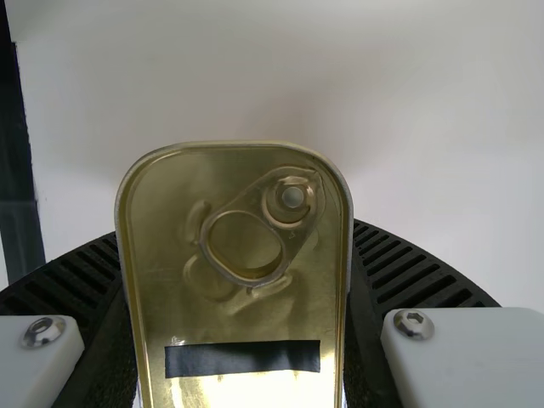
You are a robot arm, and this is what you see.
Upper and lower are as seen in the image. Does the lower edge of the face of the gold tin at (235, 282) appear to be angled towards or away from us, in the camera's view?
away
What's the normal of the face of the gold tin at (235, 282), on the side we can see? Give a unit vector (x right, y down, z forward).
(0.03, 0.15, -0.99)
